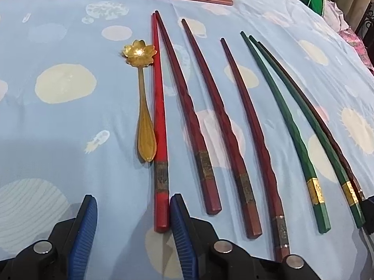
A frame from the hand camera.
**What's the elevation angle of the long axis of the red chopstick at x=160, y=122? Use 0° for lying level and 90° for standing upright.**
0°.

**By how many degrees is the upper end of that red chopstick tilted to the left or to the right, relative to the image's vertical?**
Left by 2°.

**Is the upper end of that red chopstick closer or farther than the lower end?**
Farther.

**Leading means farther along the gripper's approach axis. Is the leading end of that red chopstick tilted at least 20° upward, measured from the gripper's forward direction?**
Yes.

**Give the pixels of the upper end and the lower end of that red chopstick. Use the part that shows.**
x=153, y=13 and x=162, y=232

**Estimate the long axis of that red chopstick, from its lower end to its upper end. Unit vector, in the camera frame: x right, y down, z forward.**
(-0.09, -0.81, 0.58)

